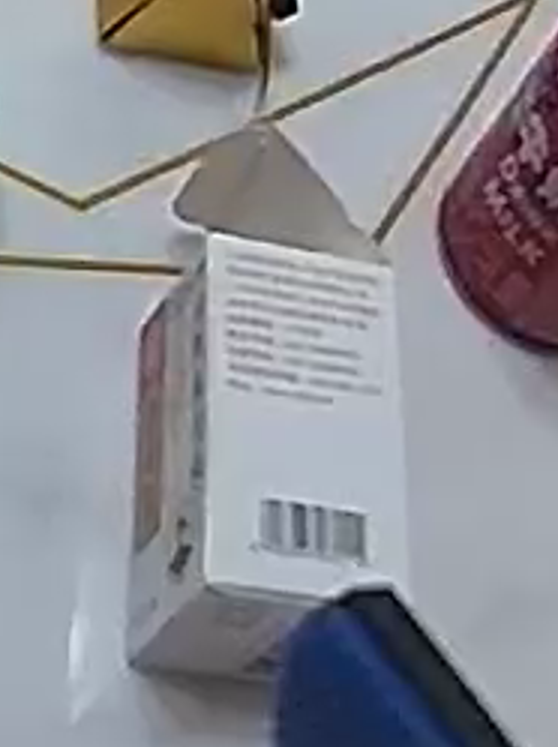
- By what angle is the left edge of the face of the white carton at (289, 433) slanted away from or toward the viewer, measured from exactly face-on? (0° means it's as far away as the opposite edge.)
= toward by 25 degrees
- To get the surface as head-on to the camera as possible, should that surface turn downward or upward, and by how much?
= turn it down by 28 degrees
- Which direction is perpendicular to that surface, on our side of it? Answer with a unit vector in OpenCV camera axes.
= (0.38, -0.47, -0.80)
